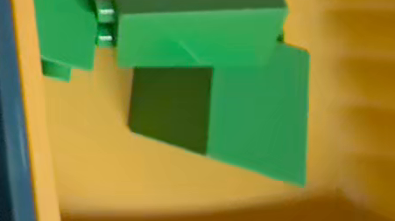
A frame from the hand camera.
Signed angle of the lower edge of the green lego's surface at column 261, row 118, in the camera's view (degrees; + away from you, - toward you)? 7
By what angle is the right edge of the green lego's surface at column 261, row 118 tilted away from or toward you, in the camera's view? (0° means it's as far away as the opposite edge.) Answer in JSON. {"direction": "away", "degrees": 45}
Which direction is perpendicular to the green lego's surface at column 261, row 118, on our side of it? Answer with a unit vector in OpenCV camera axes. x=0.65, y=0.10, z=-0.75
